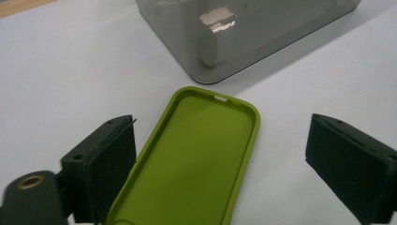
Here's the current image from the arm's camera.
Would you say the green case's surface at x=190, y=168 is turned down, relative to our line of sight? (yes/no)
No
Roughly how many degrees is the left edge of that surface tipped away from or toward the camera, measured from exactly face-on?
6° away from the camera
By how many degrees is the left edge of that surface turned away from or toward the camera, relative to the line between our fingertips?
4° away from the camera
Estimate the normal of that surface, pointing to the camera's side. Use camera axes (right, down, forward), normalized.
x=-0.06, y=-0.49, z=-0.87
